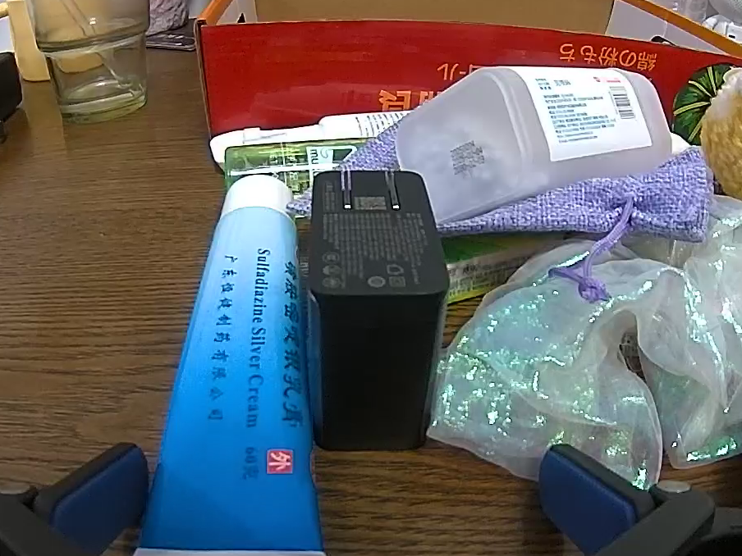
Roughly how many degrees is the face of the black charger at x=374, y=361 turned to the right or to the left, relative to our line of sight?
To the right by 3 degrees.

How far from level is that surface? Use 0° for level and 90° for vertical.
90 degrees.

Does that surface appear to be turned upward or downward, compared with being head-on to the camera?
Downward.

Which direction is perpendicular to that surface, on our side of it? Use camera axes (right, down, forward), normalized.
[0.04, 0.59, -0.81]

